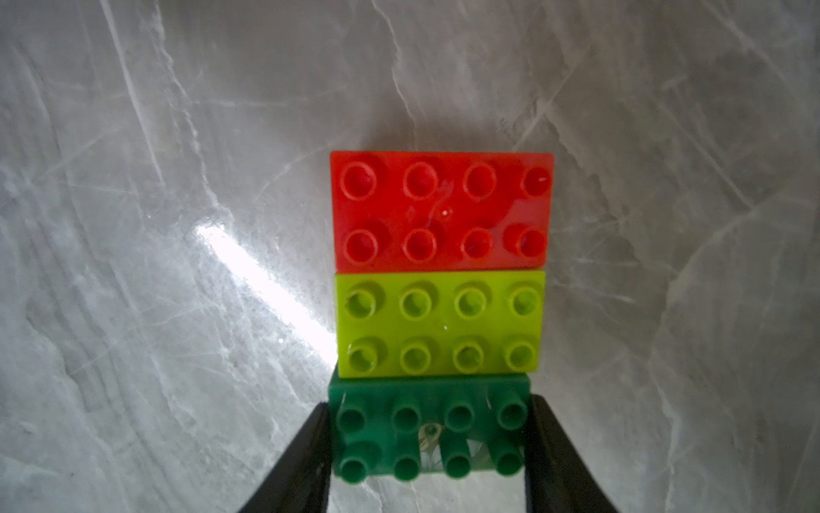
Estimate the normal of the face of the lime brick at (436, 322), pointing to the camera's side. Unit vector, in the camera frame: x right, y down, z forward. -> (0.06, 0.17, -0.98)
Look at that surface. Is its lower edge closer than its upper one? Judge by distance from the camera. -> No
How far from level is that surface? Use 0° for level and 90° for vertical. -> 1°
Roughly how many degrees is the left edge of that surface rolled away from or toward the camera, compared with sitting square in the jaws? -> Toward by 3°
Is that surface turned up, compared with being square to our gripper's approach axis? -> Yes
